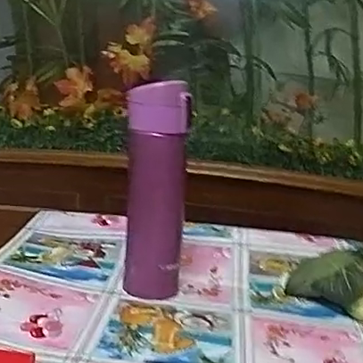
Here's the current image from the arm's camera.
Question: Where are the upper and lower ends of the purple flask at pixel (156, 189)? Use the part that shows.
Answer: (154, 79) and (152, 300)

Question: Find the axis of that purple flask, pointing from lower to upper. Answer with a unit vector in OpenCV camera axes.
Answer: x=0.04, y=-0.98, z=-0.20

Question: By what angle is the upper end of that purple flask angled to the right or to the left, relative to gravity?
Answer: 2° to the left.

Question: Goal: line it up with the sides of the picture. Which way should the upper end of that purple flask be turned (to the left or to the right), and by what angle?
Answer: 0°.

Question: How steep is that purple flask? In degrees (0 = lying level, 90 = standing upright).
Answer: 88°.

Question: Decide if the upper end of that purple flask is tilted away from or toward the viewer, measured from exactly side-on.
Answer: Toward the viewer.

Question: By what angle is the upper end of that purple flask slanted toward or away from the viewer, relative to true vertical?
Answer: 0°.

